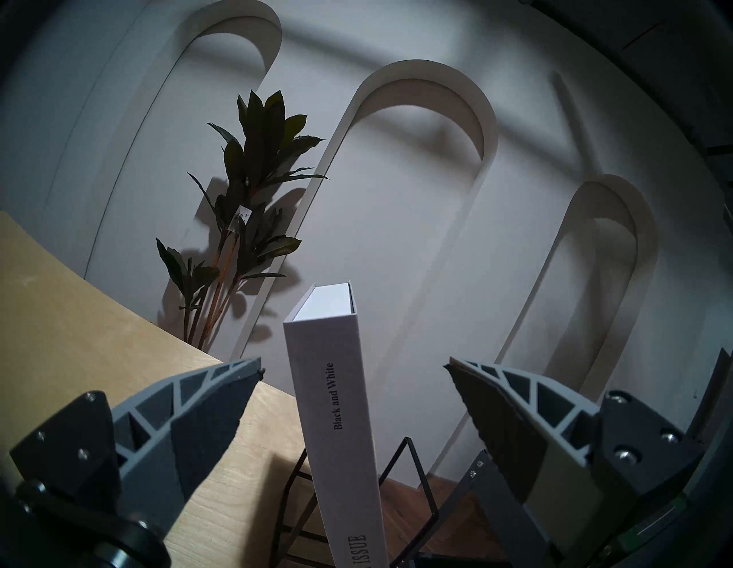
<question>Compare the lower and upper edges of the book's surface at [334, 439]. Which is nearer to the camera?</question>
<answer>Upper</answer>
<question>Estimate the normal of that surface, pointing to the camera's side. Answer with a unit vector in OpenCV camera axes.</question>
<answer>(0.06, 0.12, -0.99)</answer>
